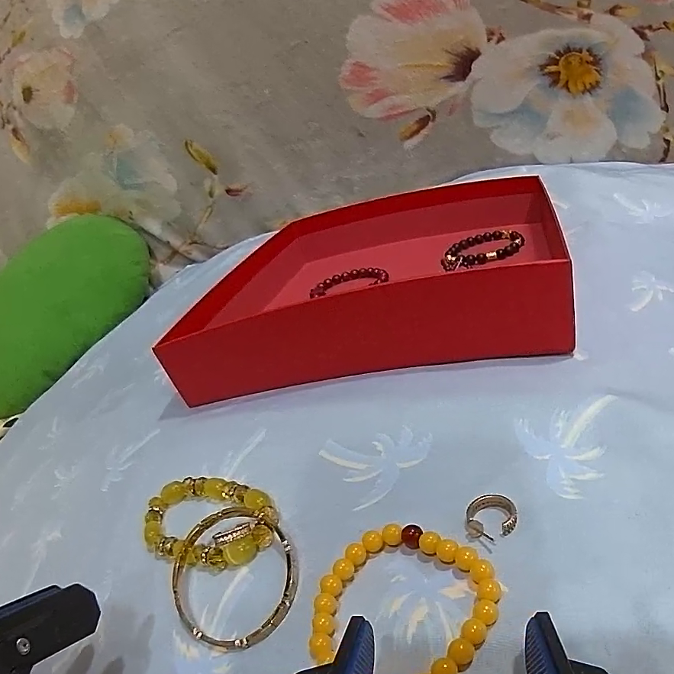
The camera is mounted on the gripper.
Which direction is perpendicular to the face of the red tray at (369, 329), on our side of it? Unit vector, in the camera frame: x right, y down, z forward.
(-0.26, 0.52, -0.81)
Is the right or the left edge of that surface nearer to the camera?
the right edge
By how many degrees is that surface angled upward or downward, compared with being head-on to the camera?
31 degrees downward
